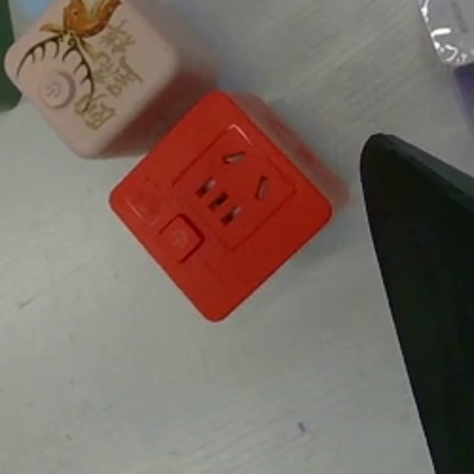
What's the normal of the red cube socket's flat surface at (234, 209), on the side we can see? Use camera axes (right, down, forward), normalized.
[-0.24, 0.14, -0.96]
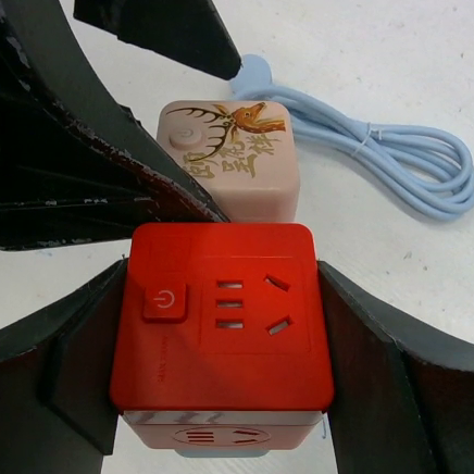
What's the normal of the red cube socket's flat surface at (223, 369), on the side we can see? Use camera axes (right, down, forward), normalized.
[0.03, -0.55, -0.83]
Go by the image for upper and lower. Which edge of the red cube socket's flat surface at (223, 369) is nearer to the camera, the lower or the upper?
Lower
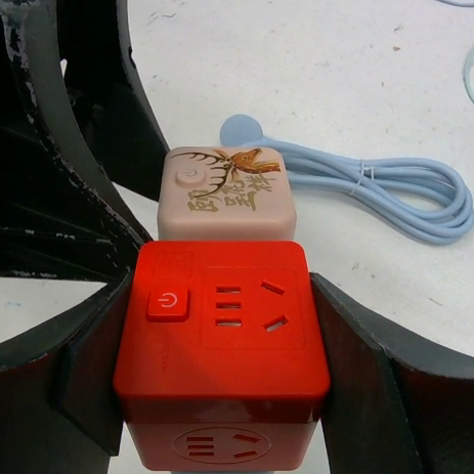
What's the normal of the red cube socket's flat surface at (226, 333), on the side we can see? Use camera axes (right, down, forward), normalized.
[0.02, -0.69, -0.73]
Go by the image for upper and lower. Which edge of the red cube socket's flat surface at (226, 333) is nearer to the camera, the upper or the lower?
Lower
